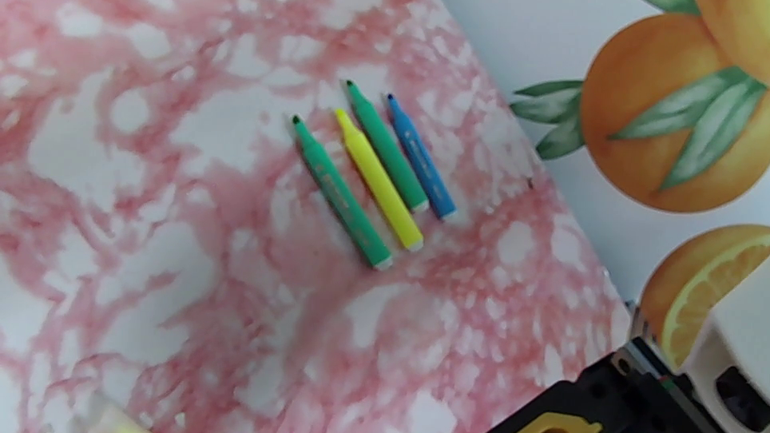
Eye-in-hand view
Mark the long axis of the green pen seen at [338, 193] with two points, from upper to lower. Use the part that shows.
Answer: [293, 116] and [385, 269]
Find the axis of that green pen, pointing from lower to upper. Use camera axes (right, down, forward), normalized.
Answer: (-0.53, -0.85, -0.03)
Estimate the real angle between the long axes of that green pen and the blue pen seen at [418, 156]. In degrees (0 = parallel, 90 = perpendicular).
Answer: 9°
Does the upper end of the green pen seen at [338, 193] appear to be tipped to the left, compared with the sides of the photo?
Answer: yes
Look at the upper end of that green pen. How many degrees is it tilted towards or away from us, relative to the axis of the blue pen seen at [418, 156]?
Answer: towards by 7°
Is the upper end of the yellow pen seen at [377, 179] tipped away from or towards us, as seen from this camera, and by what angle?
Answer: away by 5°
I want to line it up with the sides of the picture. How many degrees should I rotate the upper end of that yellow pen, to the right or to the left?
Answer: turn it right by 30°
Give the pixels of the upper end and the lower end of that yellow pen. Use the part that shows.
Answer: [338, 109] and [418, 249]
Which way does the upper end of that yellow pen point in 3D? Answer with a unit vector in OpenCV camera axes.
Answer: (-0.51, -0.86, 0.02)
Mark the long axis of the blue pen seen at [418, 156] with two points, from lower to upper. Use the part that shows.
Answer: [450, 218] and [388, 94]
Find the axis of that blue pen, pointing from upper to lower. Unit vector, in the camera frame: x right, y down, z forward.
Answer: (0.45, 0.89, -0.09)
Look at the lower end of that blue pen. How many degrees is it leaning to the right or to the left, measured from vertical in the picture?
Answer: right by 27°
